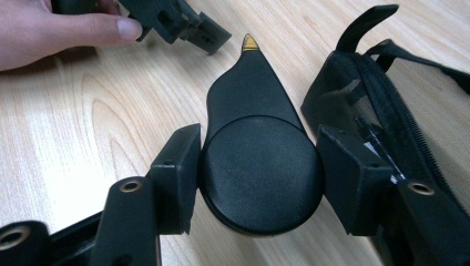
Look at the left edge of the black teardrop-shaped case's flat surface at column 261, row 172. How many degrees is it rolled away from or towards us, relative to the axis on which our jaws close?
0 degrees
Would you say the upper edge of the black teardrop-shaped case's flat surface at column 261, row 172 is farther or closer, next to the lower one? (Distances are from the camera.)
Farther
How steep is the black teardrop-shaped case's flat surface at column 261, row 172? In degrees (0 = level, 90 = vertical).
6 degrees
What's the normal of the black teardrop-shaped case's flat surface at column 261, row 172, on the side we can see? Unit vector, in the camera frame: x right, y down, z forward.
x=0.01, y=-0.42, z=-0.91
